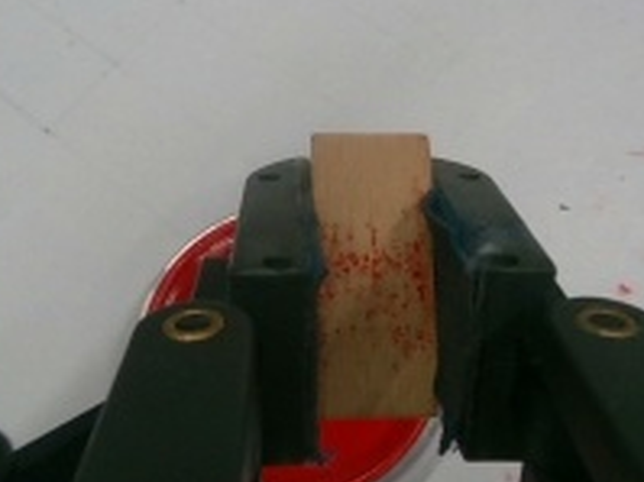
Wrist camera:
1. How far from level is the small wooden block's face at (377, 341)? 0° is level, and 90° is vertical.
15°
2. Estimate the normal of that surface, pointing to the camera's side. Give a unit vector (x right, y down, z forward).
x=0.04, y=-0.10, z=-0.99
